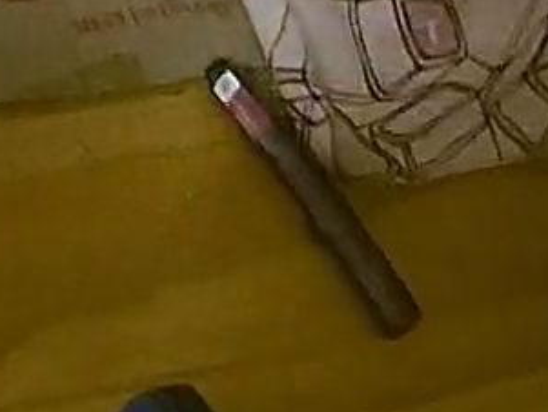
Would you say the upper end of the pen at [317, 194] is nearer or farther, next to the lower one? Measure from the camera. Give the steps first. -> Ends: upper [217, 60]; lower [409, 331]
Axis, lower to upper (right, down, forward): x=-0.54, y=-0.73, z=0.42
Result: farther
